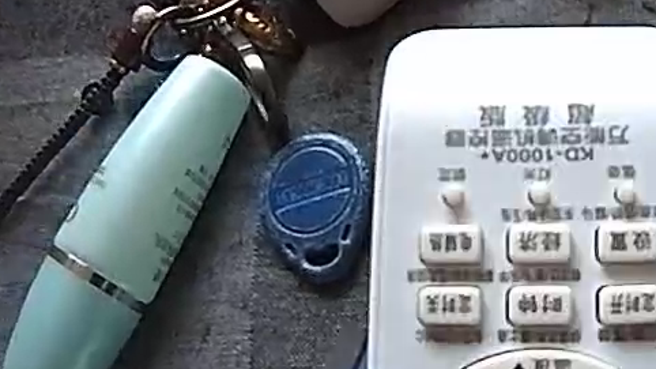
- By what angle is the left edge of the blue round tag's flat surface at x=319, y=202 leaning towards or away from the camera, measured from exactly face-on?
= 23° away from the camera
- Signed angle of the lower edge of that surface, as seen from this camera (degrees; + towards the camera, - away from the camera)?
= 21
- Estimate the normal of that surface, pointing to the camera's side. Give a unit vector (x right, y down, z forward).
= (-0.36, -0.36, -0.86)
